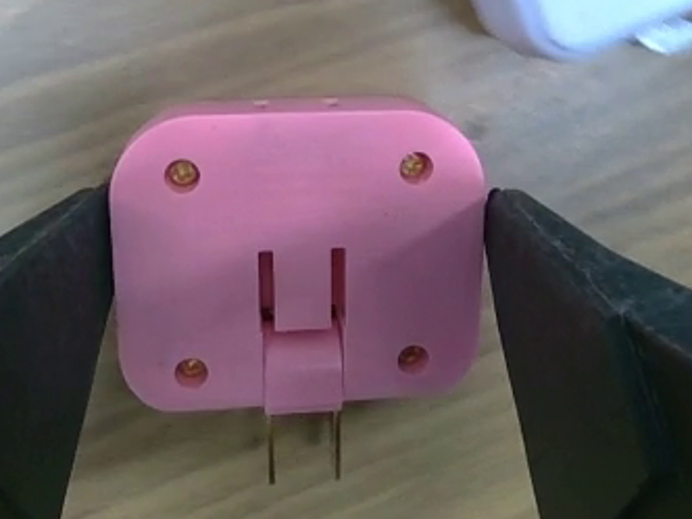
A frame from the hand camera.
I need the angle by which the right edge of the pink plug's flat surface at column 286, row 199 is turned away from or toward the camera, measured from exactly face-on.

away by 2 degrees

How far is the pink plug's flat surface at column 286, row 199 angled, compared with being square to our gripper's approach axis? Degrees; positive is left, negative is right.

-6

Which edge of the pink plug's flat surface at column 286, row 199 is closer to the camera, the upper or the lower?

upper

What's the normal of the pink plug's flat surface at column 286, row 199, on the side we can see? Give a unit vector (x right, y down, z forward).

[0.10, 0.40, -0.91]

